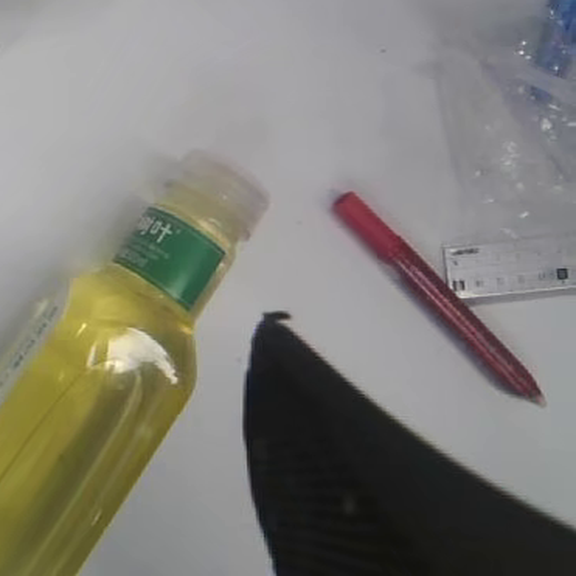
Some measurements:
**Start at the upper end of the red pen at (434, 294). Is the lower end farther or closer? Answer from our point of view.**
farther

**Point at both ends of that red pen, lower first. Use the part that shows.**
(542, 405) and (339, 197)

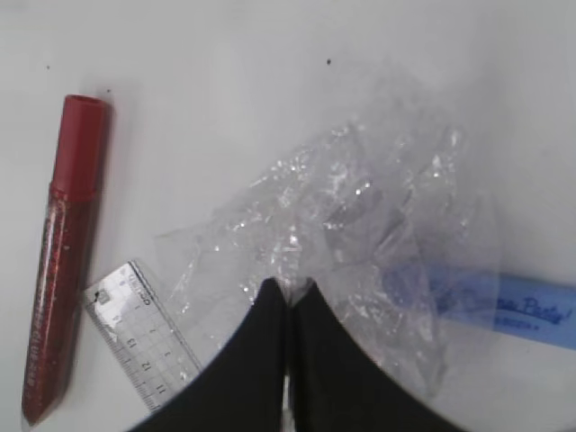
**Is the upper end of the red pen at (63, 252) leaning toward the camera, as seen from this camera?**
yes

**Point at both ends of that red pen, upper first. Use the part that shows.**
(85, 96) and (40, 426)

